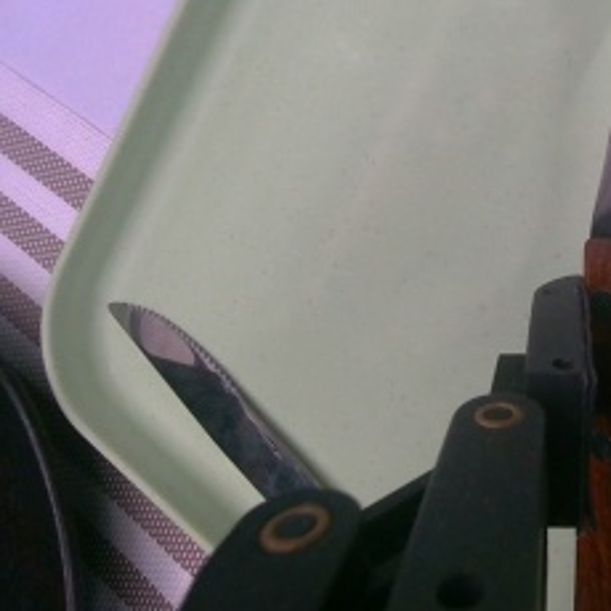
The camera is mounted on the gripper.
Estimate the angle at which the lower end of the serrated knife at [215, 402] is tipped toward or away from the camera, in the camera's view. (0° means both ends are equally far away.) toward by 30°
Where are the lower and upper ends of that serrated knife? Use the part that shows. [300, 499] and [124, 296]
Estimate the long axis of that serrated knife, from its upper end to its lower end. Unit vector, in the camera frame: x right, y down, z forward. x=0.58, y=0.64, z=-0.50
